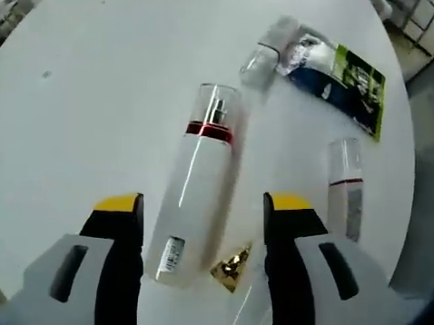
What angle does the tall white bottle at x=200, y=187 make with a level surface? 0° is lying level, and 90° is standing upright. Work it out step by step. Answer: Ends: upper x=225, y=85; lower x=171, y=286
Axis, lower to upper (right, down, forward): [0.22, -0.96, 0.18]
Up: [-0.01, -0.20, -0.98]
Result: 1°
